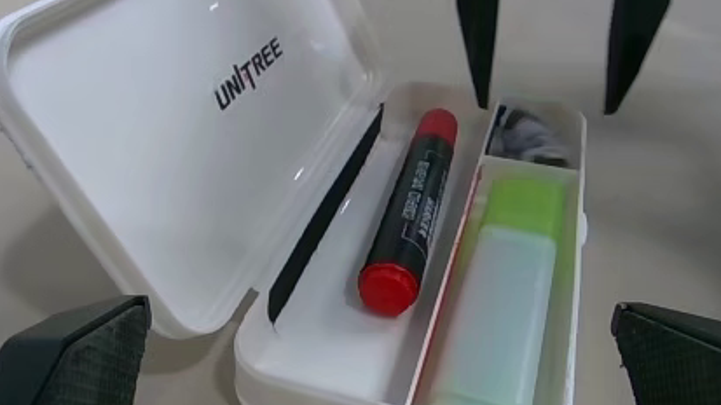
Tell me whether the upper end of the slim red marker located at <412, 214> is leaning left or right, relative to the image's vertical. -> right
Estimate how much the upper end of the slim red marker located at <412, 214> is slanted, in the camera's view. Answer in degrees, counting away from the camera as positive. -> 57
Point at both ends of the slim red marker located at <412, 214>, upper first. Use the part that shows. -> <444, 110> and <380, 315>
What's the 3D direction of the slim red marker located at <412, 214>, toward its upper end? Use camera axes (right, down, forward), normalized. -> x=0.23, y=-0.54, z=0.81
